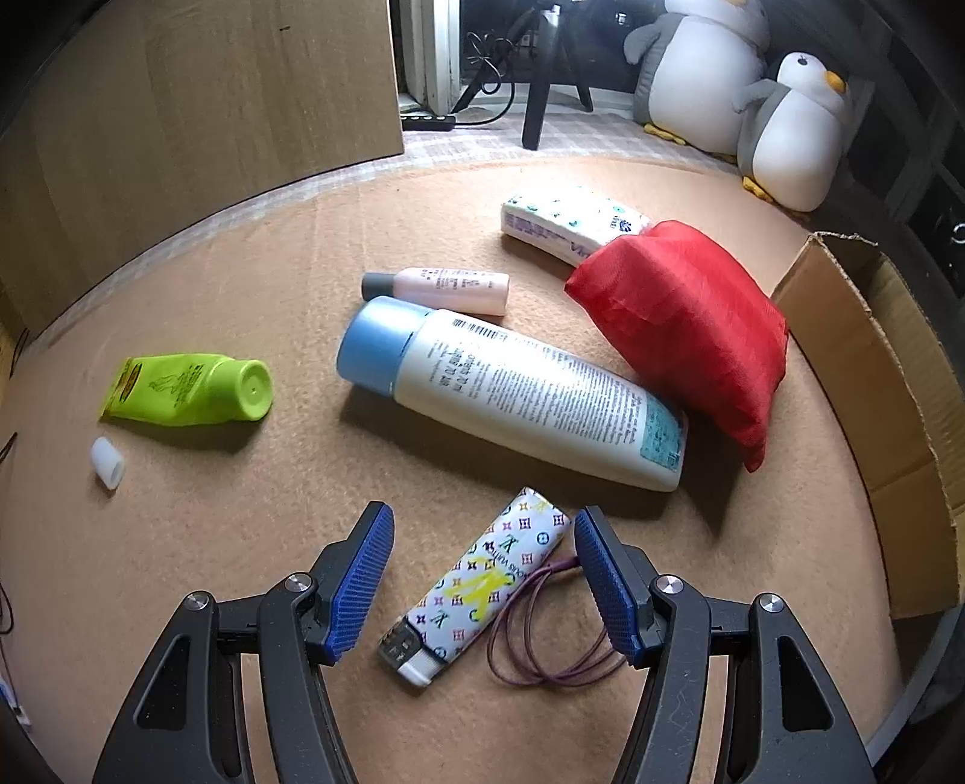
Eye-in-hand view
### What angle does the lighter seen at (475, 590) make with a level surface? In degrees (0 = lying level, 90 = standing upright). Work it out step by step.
Ends: upper (550, 501); lower (395, 673)
Axis, lower to upper (right, down, forward): [0.65, -0.67, 0.37]
Up: [0.01, -0.48, -0.87]
Result: 0°.

